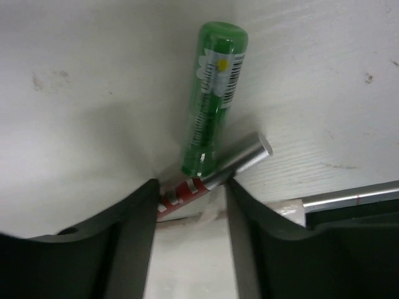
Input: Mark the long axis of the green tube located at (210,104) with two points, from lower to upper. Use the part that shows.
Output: (194,177) and (228,23)
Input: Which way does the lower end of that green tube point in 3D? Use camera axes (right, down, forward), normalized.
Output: [-0.16, 0.78, 0.61]
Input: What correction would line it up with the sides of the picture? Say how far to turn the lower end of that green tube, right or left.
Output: Turn it right by 12 degrees
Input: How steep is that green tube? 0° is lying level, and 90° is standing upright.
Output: 1 degree
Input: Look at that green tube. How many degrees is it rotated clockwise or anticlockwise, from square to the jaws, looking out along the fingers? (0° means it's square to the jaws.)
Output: Clockwise by 11 degrees
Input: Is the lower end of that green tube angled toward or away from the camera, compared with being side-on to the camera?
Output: Away from the camera
